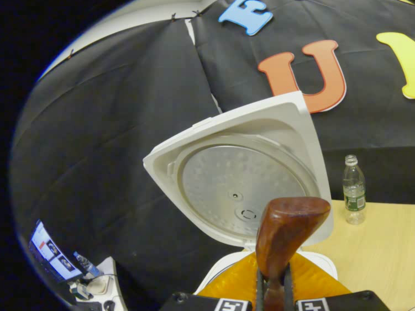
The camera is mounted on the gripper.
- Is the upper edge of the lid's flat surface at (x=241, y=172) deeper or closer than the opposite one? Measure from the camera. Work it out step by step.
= Normal (right, down, forward): (-0.49, 0.42, -0.76)
Result: Closer
